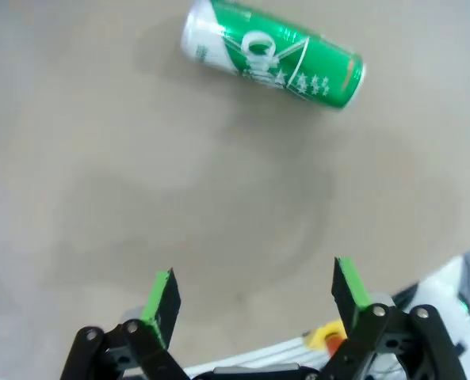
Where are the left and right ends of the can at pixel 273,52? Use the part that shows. 185,25 and 358,89
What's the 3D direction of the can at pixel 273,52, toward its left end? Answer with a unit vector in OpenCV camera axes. [-0.95, -0.28, -0.16]
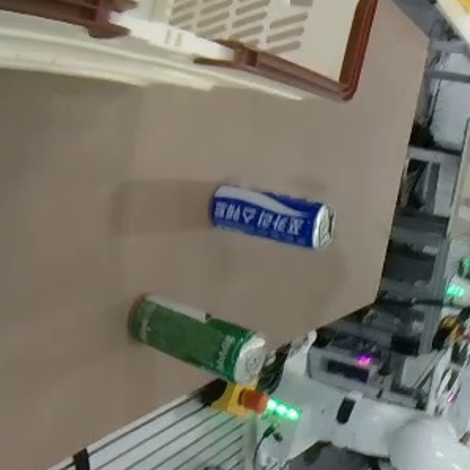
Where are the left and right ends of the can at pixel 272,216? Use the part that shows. 211,203 and 333,231
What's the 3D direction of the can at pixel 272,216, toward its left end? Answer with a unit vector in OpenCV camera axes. [-0.83, -0.21, 0.52]
